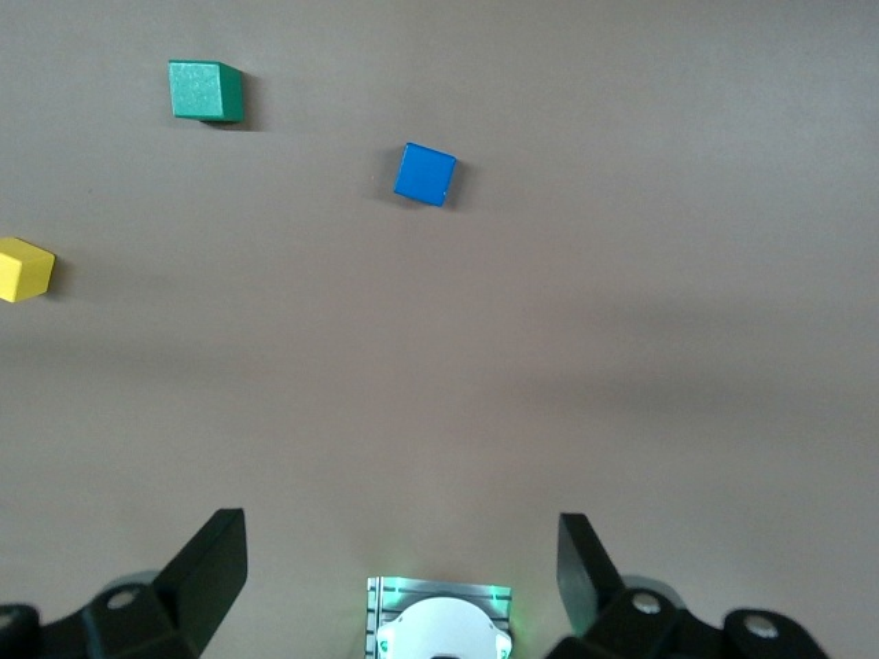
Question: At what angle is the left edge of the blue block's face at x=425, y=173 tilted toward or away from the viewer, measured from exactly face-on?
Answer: away by 3°

